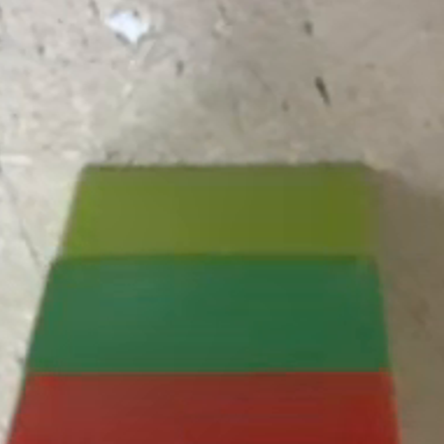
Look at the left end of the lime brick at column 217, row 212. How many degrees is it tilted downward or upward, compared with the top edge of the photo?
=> 0 degrees
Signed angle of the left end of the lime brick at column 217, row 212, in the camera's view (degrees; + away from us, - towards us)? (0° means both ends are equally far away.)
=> 1
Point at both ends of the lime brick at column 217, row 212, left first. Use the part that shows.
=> column 61, row 211 and column 373, row 213
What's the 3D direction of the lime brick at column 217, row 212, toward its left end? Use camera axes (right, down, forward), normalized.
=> (-1.00, 0.00, 0.01)
